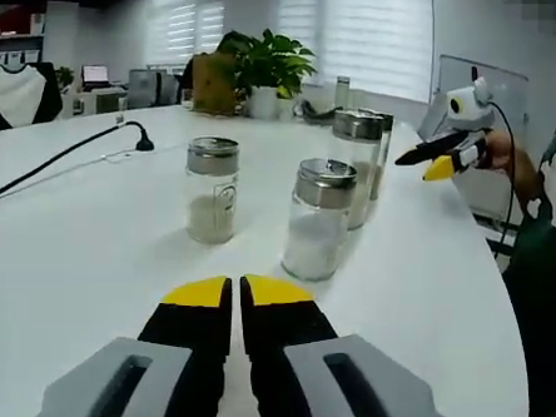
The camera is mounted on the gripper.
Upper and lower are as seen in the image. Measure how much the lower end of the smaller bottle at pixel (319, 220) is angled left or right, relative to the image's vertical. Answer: left by 11 degrees
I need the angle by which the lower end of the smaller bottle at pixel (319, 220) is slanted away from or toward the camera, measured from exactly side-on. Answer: away by 26 degrees
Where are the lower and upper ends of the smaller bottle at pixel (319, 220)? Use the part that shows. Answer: (305, 280) and (330, 159)
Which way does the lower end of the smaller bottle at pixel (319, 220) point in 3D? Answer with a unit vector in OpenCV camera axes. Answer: [-0.12, 0.91, 0.39]
